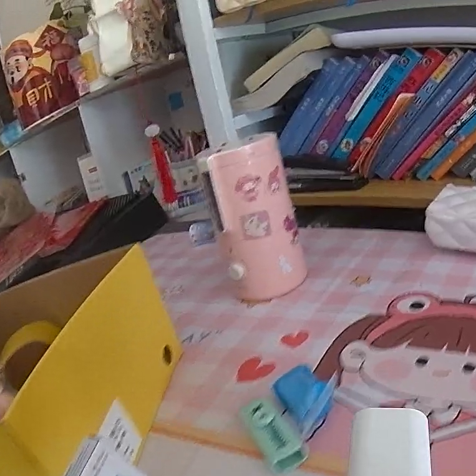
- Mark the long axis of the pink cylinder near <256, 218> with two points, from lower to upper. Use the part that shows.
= <271, 298> and <242, 138>
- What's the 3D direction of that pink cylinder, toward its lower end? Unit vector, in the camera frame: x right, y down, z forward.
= [0.21, 0.93, 0.29]
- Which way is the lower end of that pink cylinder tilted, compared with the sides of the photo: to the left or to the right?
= Right.
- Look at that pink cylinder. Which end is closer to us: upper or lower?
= Upper.
